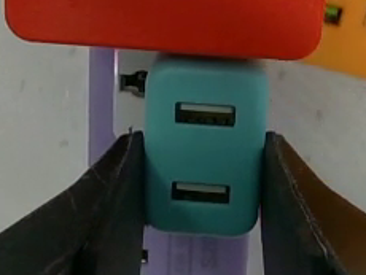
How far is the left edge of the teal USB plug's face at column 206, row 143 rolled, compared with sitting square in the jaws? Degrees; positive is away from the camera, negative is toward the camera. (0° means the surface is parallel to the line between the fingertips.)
3
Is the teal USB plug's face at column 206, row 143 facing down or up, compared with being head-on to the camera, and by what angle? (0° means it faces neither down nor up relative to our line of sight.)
17° down
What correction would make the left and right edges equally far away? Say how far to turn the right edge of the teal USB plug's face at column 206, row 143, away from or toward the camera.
Turn it 4° away from the camera
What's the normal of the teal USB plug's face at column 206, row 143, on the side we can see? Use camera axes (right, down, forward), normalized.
(-0.10, 0.28, -0.96)
